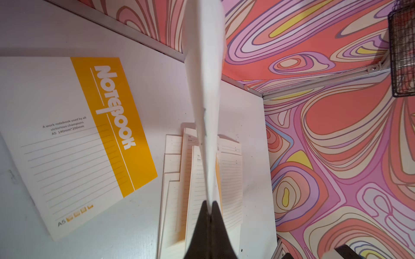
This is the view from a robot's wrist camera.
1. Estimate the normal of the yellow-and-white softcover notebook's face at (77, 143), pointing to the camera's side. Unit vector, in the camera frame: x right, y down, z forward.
x=0.74, y=-0.10, z=-0.67
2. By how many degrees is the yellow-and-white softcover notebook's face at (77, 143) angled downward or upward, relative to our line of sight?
Upward by 2 degrees.
